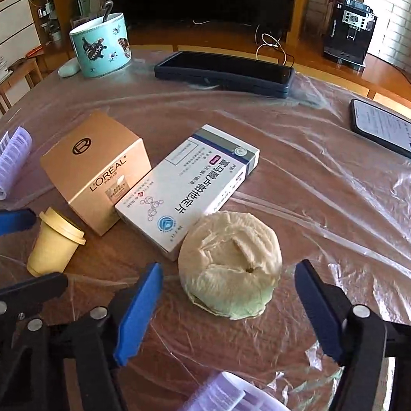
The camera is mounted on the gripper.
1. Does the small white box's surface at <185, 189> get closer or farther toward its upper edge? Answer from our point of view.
Farther
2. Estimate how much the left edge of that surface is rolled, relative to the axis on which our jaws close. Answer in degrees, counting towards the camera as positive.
2
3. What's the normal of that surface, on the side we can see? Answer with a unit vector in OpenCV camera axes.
x=-0.06, y=-0.51, z=-0.86
